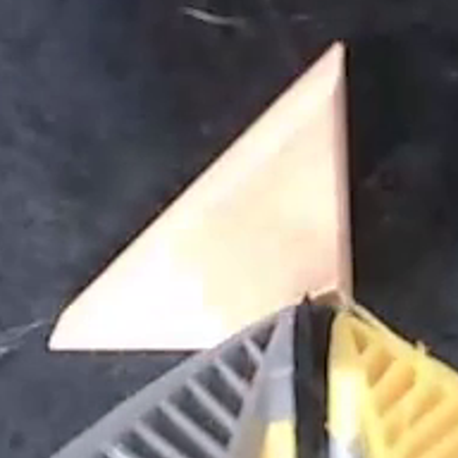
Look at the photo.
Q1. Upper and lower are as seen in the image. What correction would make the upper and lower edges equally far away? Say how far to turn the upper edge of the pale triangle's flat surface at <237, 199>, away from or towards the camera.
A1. Turn it away from the camera by 16°.

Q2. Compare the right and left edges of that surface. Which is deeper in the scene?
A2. The left edge.

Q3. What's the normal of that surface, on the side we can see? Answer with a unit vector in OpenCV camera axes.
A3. x=-0.35, y=0.29, z=-0.89

